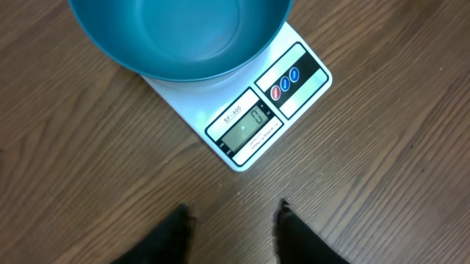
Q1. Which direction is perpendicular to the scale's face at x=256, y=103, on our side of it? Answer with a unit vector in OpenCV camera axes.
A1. [0.12, 0.04, -0.99]

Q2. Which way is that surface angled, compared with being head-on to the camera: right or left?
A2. Right.

